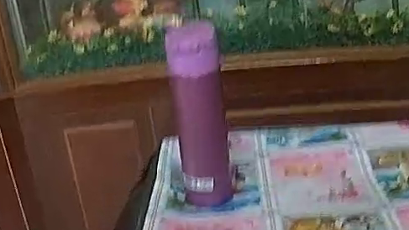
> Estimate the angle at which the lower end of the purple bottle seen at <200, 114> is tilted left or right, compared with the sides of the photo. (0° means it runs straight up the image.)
Right by 7 degrees.
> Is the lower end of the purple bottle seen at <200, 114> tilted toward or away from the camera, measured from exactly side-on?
Away.
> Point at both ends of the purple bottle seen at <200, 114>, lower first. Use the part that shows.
<210, 206> and <187, 22>
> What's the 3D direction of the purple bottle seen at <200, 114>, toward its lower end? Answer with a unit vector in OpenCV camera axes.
(0.10, 0.94, 0.33)
